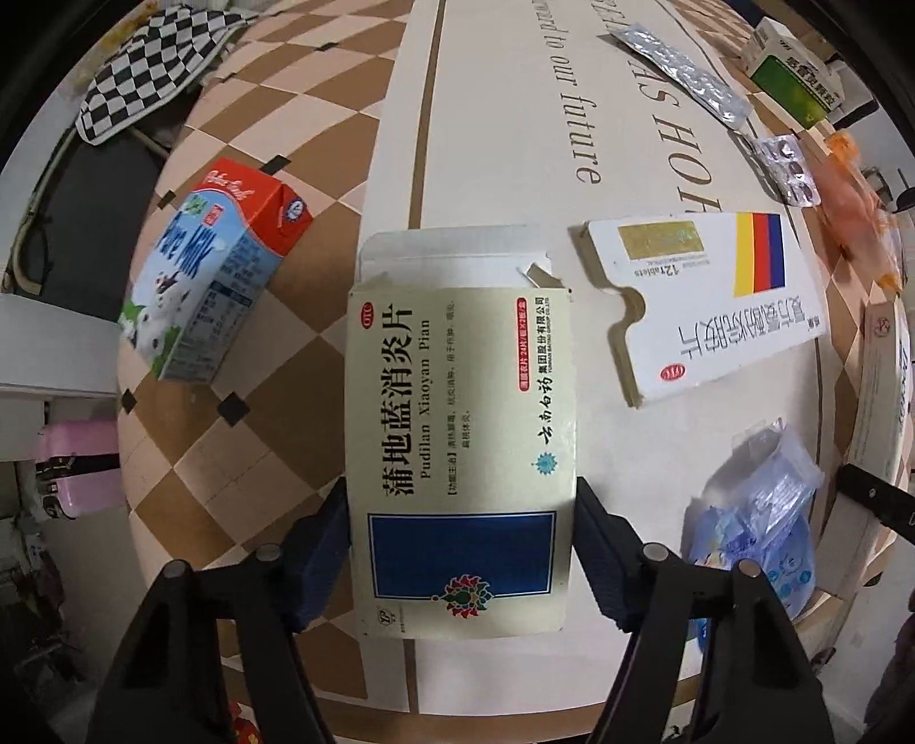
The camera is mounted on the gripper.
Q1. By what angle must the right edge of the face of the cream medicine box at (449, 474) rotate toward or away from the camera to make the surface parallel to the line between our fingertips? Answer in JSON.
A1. {"turn": "none", "degrees": 0}

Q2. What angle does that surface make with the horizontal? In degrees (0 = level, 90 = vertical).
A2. 2 degrees.

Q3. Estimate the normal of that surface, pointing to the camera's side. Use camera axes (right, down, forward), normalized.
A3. [0.01, -0.12, -0.99]

